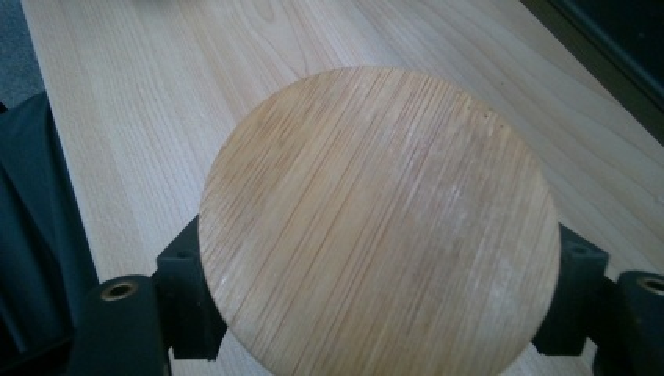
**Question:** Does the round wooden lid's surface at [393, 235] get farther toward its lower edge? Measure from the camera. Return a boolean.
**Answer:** False

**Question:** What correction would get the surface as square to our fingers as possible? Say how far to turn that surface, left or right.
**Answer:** Turn it right by 4°.

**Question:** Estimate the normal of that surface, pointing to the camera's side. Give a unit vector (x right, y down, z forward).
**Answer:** [-0.04, -0.36, -0.93]

